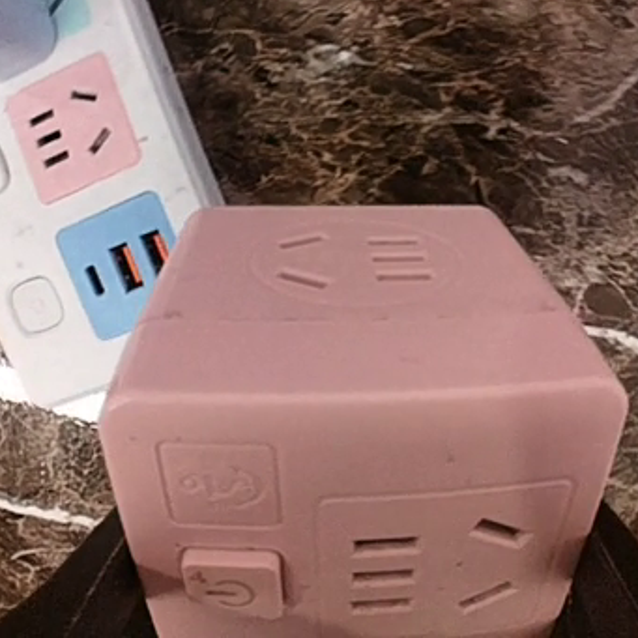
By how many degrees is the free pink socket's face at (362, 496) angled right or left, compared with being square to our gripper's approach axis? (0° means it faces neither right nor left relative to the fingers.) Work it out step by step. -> Normal (right, down, forward): (0.03, 0.44, -0.90)
Fingers: (0.06, -0.60, 0.80)
Result: right by 5 degrees
